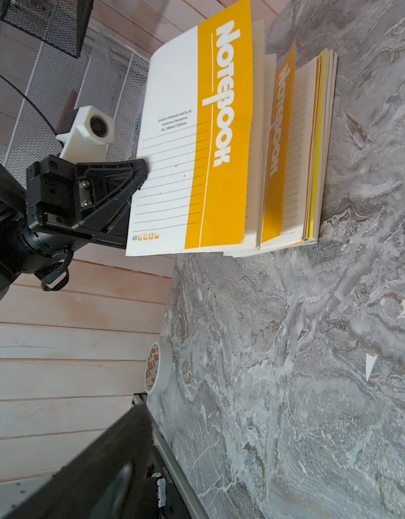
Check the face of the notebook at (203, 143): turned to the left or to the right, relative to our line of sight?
left
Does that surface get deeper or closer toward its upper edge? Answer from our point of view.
deeper
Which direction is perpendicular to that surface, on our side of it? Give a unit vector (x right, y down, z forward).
x=-0.70, y=-0.15, z=-0.69
